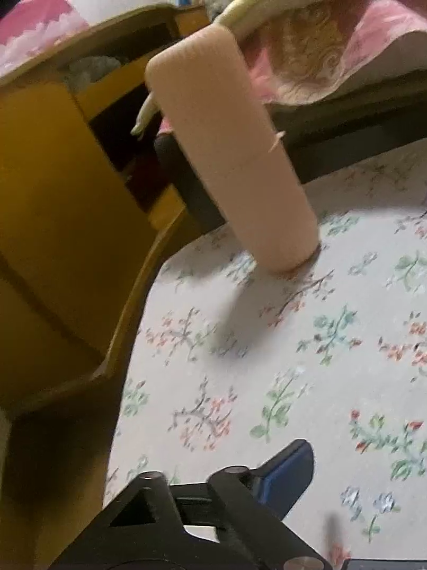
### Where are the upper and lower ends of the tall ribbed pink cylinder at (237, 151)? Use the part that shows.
(182, 39) and (298, 264)

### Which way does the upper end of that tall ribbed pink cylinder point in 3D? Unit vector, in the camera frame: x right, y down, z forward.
[-0.54, -0.65, -0.54]

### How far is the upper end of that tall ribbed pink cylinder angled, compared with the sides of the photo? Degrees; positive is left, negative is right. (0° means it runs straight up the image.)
27

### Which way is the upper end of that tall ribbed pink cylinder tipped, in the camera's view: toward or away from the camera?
toward

